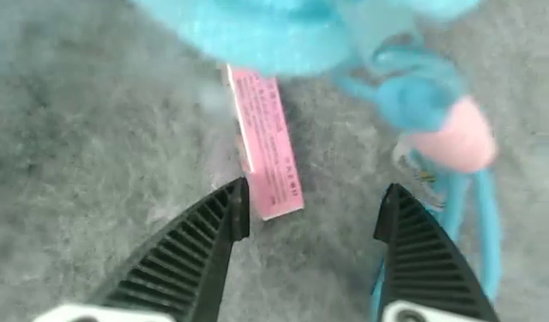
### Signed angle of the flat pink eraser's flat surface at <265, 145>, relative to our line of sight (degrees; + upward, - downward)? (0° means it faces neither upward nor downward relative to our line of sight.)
-5

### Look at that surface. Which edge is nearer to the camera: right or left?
left

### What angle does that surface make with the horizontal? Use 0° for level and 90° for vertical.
3°

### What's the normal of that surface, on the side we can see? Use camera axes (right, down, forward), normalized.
[0.19, 0.13, -0.97]

